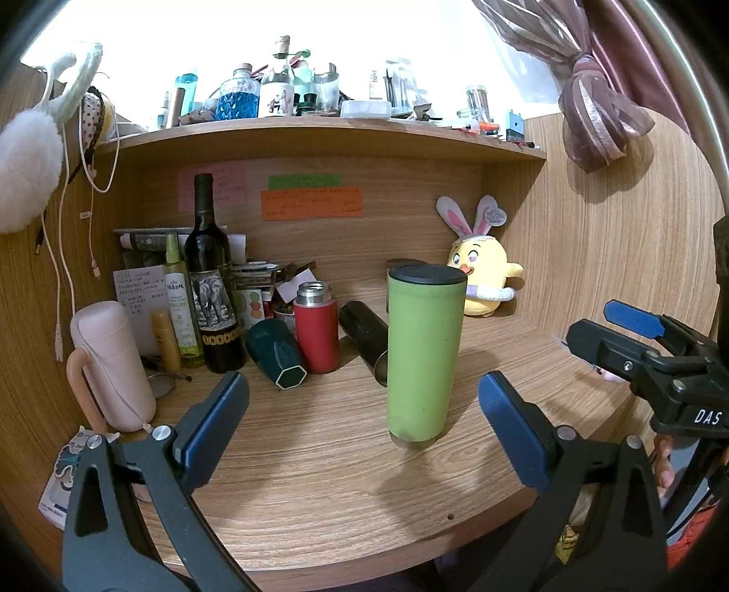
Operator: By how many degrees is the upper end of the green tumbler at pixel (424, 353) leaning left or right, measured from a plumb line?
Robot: 2 degrees left.
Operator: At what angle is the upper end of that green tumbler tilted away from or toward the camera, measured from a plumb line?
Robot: 1 degree toward.
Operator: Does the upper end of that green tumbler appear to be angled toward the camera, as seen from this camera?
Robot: Yep.
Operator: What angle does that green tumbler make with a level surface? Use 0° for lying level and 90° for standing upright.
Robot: 88 degrees.
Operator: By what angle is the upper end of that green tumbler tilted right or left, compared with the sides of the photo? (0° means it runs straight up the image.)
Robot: 3 degrees right.
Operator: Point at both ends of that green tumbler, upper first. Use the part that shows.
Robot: (427, 262) and (416, 443)
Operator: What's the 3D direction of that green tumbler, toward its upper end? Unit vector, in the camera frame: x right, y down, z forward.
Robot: x=-0.05, y=-0.95, z=-0.32
